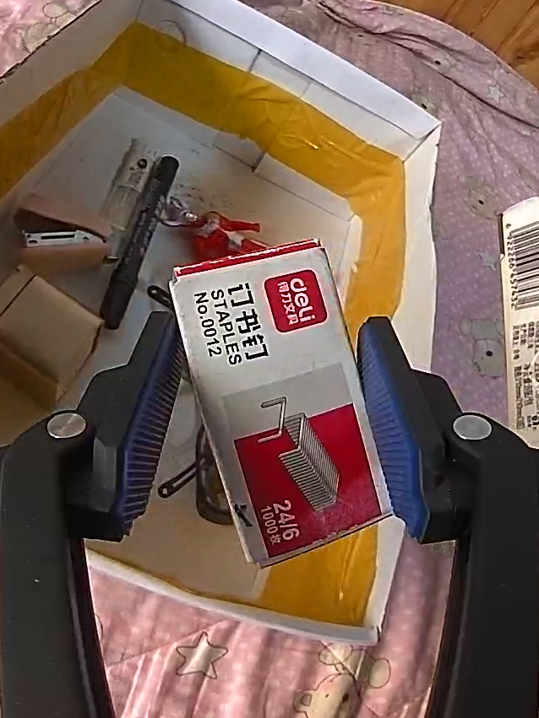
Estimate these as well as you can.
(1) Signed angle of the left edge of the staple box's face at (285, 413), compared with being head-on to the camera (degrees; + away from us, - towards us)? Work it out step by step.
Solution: Normal (right, down, forward): [0.25, -0.01, -0.97]
Result: -16
